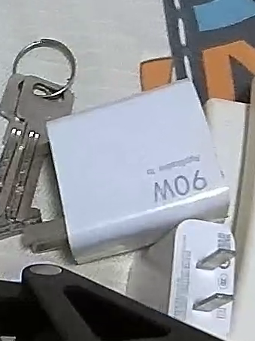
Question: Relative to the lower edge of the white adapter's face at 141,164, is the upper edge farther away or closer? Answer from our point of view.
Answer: Farther away.

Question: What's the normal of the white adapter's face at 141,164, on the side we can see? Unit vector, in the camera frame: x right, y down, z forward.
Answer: [-0.04, -0.48, -0.88]

